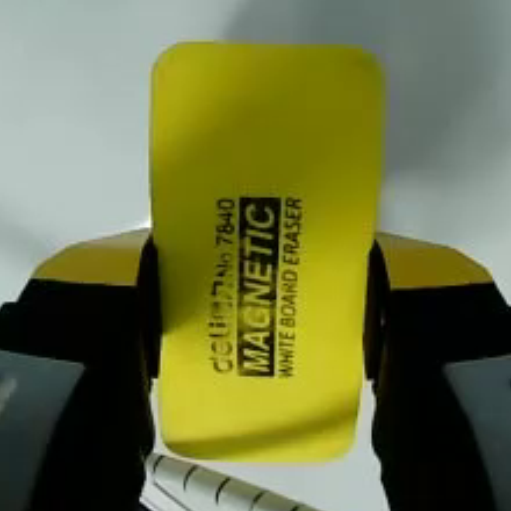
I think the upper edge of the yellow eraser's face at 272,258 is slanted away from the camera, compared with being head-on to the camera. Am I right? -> Nope
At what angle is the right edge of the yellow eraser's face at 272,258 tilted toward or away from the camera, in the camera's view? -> Away by 2 degrees
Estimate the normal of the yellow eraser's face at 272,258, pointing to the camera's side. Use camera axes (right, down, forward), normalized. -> [0.00, 0.31, -0.95]
